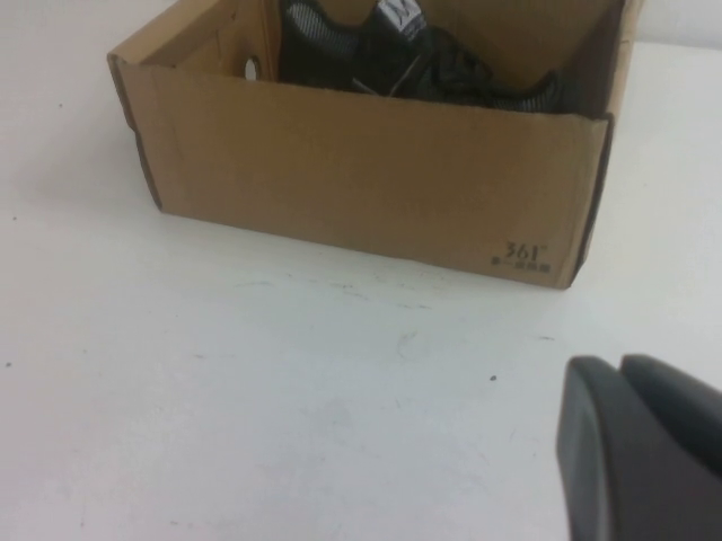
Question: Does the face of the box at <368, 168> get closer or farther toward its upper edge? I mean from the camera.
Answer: Closer

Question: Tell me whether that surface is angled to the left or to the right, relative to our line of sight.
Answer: To the left

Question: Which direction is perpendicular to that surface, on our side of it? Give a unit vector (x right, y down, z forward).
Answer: x=-0.34, y=0.66, z=-0.67

